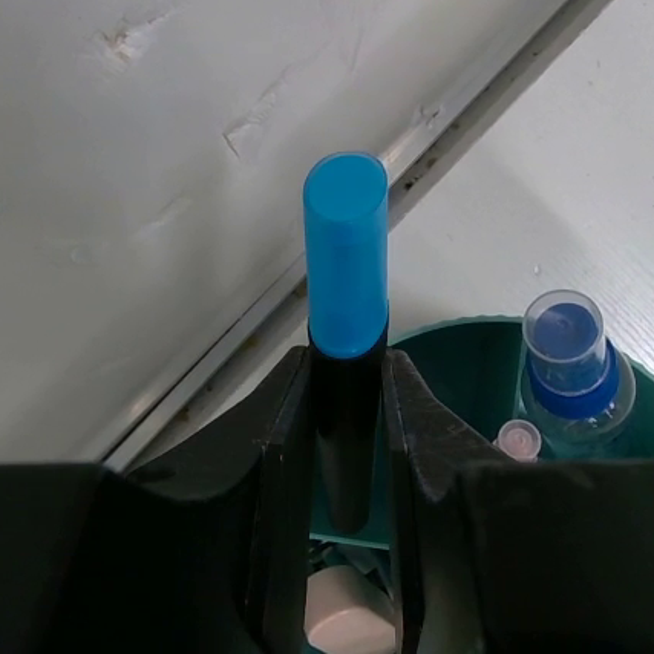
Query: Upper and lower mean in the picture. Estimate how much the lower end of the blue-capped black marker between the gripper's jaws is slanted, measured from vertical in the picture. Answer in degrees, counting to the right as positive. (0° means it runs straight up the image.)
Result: 0
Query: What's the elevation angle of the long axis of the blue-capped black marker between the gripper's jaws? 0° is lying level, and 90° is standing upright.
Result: 45°
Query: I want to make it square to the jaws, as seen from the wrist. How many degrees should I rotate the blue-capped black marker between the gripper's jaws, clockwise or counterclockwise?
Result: turn it 2° counterclockwise
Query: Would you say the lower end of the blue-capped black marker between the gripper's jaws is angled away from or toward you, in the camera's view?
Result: away from me
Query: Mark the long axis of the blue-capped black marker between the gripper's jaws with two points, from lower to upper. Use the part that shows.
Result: (345,532) and (347,153)
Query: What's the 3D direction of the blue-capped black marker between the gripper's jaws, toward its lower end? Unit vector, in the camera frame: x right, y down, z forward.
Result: x=0.02, y=0.71, z=0.70
